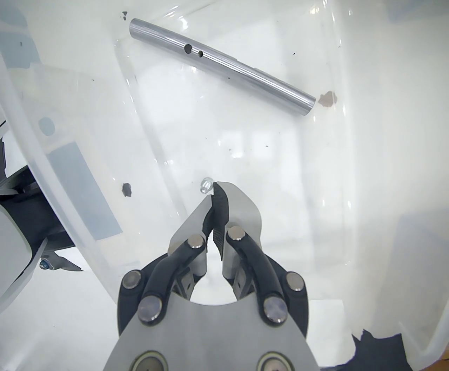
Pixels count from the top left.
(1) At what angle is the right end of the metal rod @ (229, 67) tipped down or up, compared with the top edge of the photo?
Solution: 25° down
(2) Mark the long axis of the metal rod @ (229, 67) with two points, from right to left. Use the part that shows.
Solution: (312, 108) and (129, 25)
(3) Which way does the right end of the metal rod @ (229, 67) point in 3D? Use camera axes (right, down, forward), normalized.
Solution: (0.90, 0.43, 0.04)
